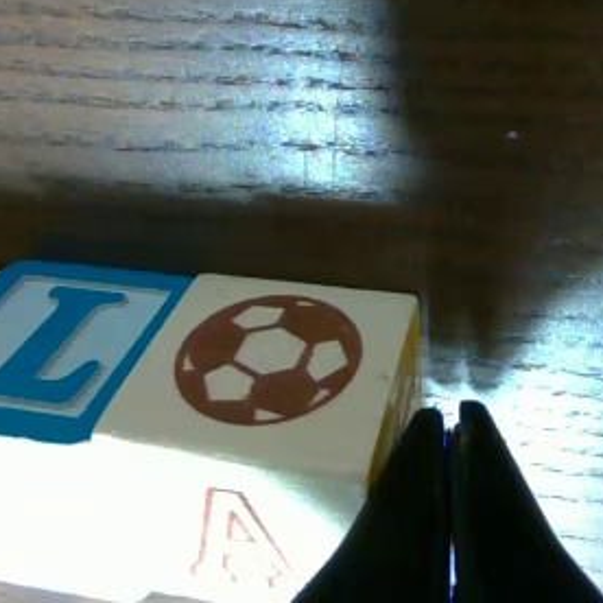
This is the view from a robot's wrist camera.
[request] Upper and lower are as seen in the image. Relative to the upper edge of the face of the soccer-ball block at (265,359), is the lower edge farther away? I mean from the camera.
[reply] No
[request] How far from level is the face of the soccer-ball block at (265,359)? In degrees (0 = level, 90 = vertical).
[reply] 88 degrees
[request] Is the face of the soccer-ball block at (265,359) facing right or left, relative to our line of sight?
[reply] Left
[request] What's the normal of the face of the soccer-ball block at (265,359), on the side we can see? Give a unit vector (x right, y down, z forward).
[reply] [-0.10, -0.75, -0.65]
